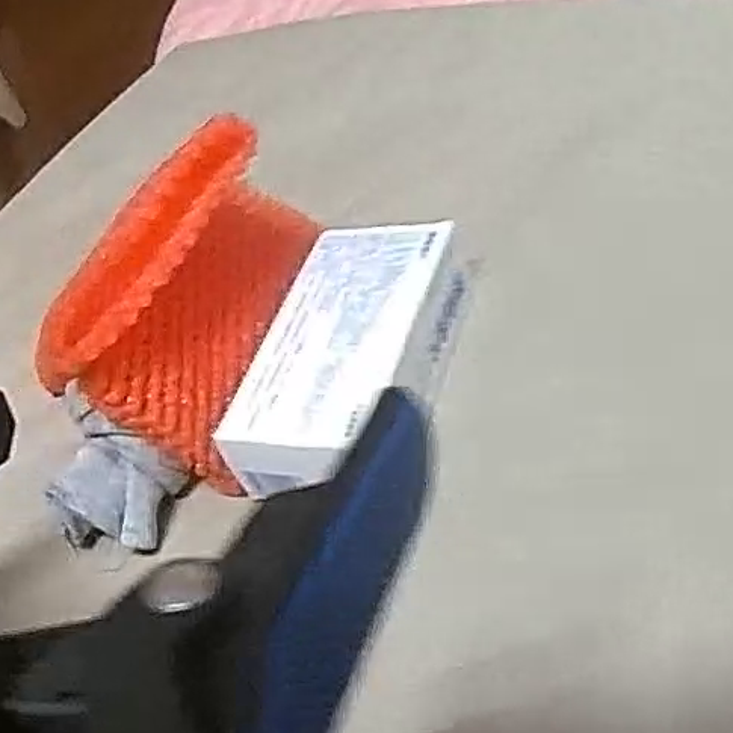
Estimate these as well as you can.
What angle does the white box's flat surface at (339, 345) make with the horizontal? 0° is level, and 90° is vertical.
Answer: 0 deg
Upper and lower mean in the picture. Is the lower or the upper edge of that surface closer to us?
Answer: the lower edge
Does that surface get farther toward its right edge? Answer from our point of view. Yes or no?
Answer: no
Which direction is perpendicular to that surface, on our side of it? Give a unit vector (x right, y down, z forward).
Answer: [-0.35, -0.68, -0.64]
